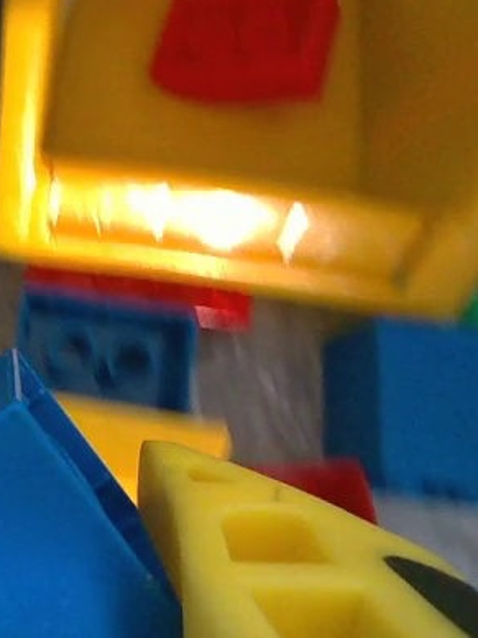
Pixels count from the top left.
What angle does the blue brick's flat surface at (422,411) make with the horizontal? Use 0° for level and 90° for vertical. 1 degree.
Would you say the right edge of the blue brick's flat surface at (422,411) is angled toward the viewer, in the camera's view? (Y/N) N
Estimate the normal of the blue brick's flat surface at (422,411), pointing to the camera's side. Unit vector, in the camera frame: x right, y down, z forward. x=0.29, y=-0.17, z=-0.94
